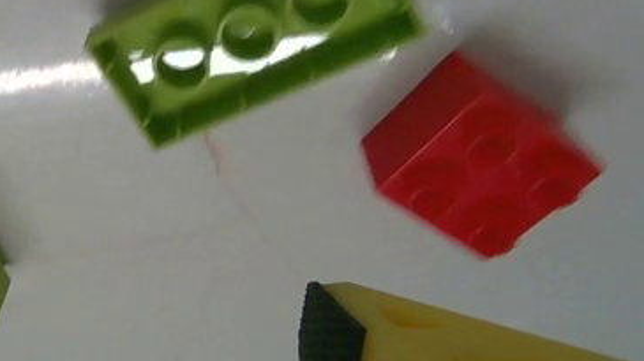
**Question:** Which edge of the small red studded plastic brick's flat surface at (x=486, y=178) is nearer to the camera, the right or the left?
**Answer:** the left edge

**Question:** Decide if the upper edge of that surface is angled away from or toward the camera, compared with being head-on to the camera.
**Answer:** toward the camera

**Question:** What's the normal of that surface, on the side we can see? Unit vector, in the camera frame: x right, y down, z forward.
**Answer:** [0.09, 0.50, -0.86]

